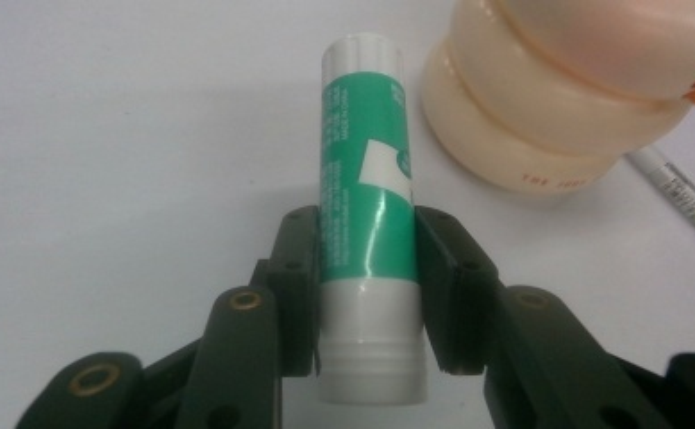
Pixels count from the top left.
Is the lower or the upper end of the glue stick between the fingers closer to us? lower
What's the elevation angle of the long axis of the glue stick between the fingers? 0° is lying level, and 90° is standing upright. 9°
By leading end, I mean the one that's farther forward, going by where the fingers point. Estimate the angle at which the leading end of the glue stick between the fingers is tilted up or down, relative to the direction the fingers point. 55° up
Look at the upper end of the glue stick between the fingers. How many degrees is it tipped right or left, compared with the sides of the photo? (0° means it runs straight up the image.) 1° left
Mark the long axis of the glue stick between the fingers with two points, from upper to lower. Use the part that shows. (363, 34) and (370, 403)
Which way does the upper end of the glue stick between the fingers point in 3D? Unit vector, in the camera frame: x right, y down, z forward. x=0.00, y=-0.95, z=0.30
